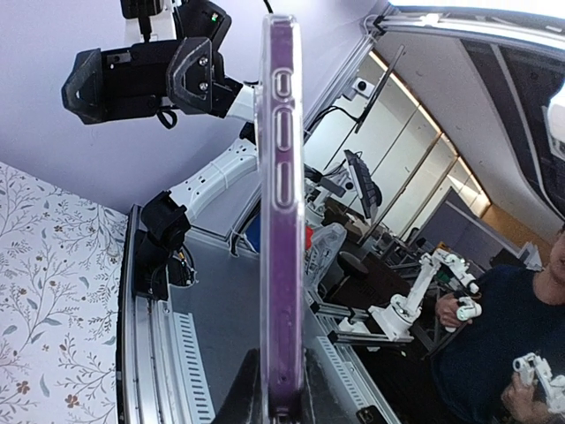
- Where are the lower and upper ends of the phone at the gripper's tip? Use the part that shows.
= column 285, row 422 and column 278, row 15
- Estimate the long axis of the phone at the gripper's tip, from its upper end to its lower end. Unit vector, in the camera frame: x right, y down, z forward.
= [0.02, 0.99, -0.12]
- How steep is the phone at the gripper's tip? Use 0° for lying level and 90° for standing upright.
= 48 degrees.
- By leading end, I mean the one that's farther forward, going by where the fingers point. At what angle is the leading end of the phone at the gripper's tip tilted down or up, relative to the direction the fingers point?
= Up by 57 degrees.
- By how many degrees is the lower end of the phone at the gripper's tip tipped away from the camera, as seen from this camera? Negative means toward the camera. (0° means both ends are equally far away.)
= -9
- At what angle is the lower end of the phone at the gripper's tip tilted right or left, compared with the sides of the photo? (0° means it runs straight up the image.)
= Right by 1 degree.
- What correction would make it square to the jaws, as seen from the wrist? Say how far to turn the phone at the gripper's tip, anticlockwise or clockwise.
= Turn it clockwise by 1 degree.
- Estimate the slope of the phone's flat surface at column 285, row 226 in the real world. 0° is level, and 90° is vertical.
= 68 degrees.
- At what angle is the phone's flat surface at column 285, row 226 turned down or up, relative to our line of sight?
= Up by 4 degrees.
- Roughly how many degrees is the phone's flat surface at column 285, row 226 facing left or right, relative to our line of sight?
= Right by 4 degrees.
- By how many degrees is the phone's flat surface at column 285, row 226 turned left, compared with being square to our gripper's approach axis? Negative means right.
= -3
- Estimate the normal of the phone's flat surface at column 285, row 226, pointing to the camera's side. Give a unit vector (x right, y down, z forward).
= [0.05, -0.12, -0.99]
